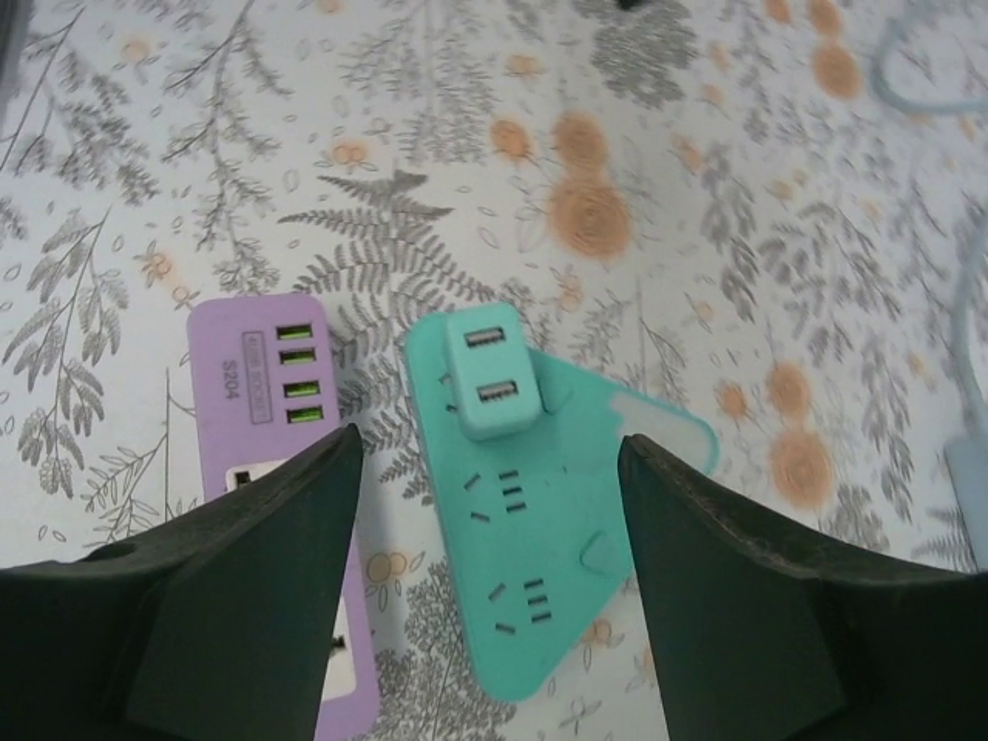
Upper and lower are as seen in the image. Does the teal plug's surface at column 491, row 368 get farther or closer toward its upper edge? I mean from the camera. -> Farther
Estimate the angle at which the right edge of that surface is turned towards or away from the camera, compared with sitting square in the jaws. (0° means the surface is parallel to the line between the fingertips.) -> Away from the camera by 7 degrees
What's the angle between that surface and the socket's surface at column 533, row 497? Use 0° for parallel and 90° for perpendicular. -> 4 degrees
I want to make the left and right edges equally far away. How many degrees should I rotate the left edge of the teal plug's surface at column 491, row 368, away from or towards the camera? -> Turn it away from the camera by 6 degrees
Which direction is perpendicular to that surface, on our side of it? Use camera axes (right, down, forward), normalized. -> x=0.12, y=-0.16, z=-0.98
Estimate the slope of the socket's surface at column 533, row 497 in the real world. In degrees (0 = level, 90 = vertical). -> 10 degrees
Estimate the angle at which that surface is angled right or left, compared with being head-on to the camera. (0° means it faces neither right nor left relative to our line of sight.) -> Right by 13 degrees
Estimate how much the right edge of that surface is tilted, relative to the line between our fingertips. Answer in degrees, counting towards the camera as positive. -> -10
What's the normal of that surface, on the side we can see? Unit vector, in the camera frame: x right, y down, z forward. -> x=0.16, y=-0.10, z=-0.98
